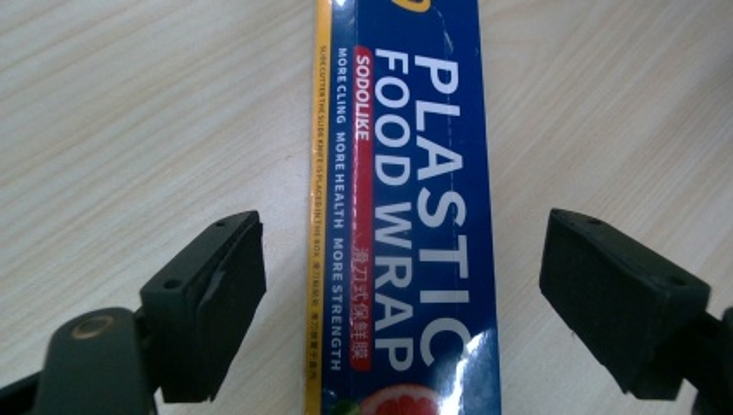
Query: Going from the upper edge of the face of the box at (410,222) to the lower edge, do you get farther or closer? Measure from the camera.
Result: Closer
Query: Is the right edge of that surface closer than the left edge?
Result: No
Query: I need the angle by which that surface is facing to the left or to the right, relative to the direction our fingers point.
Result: To the right by 14 degrees
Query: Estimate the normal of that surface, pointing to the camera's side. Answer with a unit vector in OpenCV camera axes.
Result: x=0.21, y=-0.19, z=-0.96
